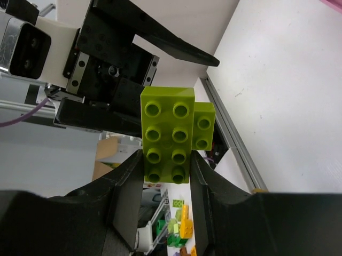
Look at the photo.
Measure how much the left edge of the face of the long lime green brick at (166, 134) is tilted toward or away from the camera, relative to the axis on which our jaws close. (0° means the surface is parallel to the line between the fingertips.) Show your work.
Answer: Normal (right, down, forward): x=-0.04, y=0.42, z=-0.91
Line between the fingertips: x=1.00, y=0.00, z=-0.03
Result: away by 1°
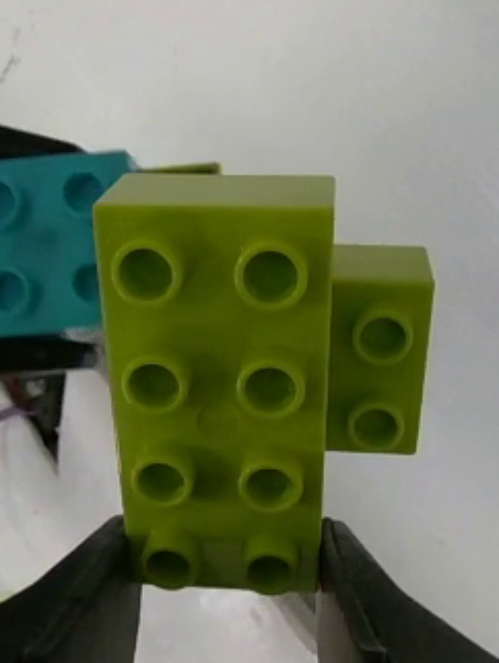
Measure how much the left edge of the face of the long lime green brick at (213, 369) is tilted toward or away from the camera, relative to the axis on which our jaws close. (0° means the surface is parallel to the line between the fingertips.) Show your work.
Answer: Normal (right, down, forward): x=-0.11, y=0.38, z=-0.92
Line between the fingertips: x=1.00, y=0.00, z=-0.02
Result: away by 5°
